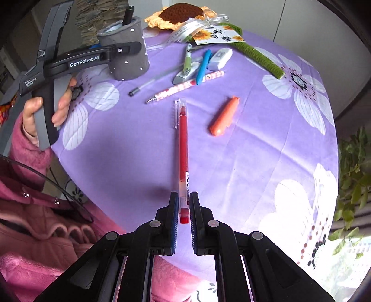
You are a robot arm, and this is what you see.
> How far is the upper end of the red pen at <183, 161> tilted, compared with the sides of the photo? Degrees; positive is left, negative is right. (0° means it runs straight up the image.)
2
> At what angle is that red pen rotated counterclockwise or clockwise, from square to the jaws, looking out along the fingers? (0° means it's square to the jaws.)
2° counterclockwise
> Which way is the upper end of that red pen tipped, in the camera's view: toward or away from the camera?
away from the camera
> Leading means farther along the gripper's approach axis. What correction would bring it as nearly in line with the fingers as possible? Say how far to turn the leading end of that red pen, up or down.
turn it 51° down
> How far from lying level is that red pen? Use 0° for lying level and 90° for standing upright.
4°
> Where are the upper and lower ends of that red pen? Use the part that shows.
<181, 99> and <185, 223>
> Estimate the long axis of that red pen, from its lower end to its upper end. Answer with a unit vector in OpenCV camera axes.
(-0.03, -0.88, 0.47)
